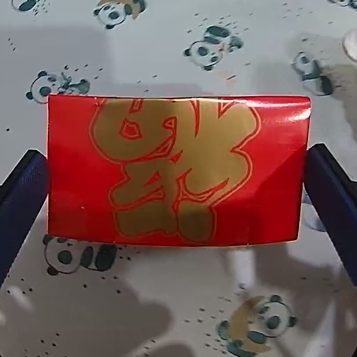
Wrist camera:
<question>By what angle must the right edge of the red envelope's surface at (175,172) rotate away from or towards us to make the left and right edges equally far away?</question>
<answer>Turn it away from us by 2 deg</answer>
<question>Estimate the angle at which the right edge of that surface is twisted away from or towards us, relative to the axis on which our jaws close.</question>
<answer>Towards us by 4 deg</answer>
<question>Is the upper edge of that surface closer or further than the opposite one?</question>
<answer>Closer</answer>
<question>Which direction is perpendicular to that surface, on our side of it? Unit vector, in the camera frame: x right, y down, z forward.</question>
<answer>[-0.03, 0.23, -0.97]</answer>
